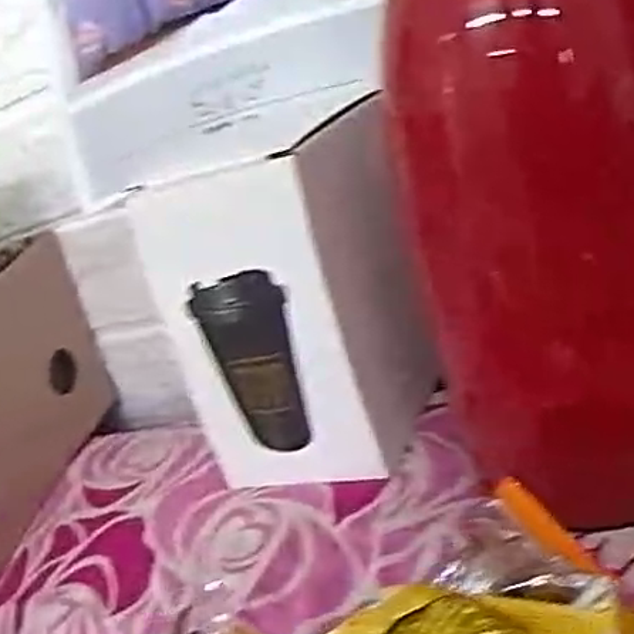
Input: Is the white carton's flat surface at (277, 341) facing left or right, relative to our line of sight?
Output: Left
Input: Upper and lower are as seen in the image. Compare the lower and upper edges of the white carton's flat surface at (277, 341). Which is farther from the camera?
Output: Lower
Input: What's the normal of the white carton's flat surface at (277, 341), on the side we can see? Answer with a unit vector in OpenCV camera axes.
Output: x=-0.41, y=0.46, z=-0.79
